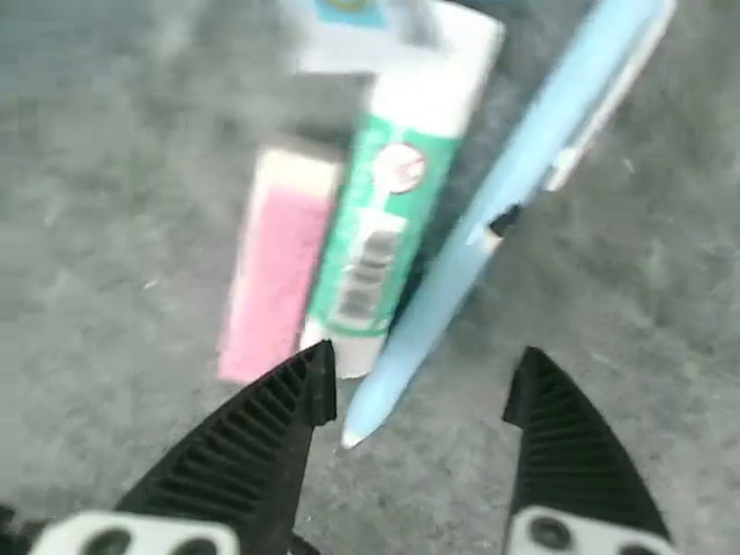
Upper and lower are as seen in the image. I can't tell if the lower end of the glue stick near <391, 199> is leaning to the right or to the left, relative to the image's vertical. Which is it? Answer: Left.
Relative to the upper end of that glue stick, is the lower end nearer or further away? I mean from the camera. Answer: Further away.
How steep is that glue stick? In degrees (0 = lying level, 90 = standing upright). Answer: 4°.
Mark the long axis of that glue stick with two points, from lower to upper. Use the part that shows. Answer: <325, 371> and <464, 6>
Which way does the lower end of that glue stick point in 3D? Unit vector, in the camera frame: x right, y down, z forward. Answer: x=-0.34, y=0.87, z=0.37
